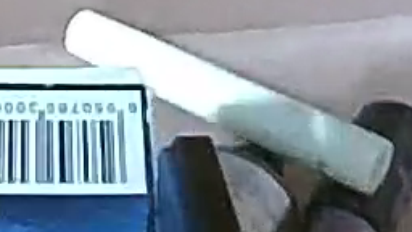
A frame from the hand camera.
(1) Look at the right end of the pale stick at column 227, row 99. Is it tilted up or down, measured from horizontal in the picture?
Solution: down
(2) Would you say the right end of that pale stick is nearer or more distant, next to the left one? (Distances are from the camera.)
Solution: nearer
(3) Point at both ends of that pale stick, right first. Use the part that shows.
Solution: column 386, row 174 and column 69, row 22
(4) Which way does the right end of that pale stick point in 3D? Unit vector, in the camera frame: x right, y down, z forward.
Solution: [0.81, 0.41, -0.42]
